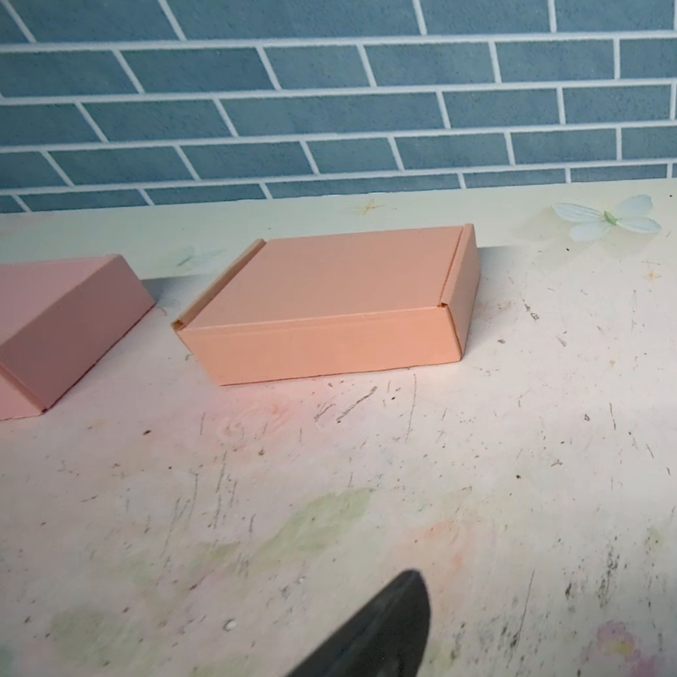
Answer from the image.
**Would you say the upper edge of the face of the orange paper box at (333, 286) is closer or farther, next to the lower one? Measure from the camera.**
Farther

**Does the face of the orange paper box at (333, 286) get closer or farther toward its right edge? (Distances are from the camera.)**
Closer

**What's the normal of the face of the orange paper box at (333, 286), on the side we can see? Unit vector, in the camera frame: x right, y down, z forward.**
(-0.36, -0.76, -0.54)

